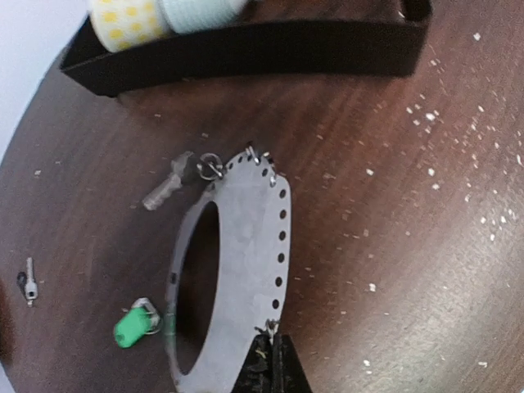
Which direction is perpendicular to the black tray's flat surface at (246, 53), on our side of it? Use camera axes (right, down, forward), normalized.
(-0.13, 0.98, -0.14)

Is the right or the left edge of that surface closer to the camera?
the right edge

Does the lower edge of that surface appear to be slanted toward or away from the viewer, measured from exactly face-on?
away from the viewer

